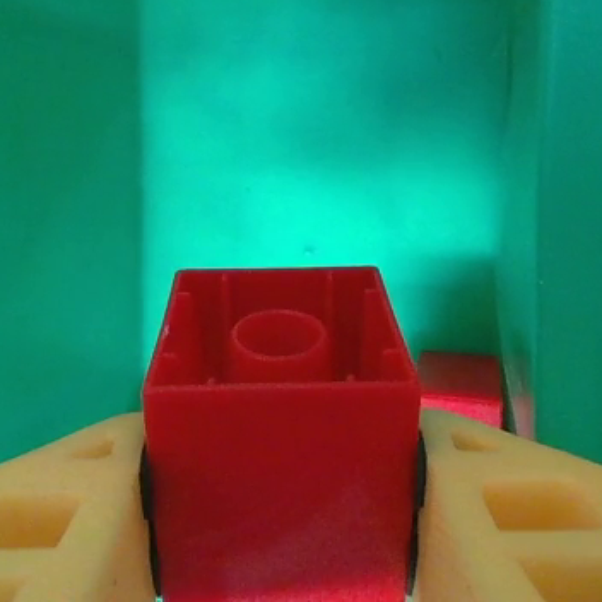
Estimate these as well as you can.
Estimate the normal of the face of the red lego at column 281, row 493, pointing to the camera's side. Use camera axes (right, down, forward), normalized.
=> (0.05, 0.39, -0.92)
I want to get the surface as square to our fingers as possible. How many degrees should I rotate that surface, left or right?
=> 0°
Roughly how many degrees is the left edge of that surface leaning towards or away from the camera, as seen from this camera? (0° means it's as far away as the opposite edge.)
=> 1° towards the camera
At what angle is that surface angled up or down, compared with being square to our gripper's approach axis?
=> 11° up
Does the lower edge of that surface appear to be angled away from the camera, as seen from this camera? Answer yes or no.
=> yes
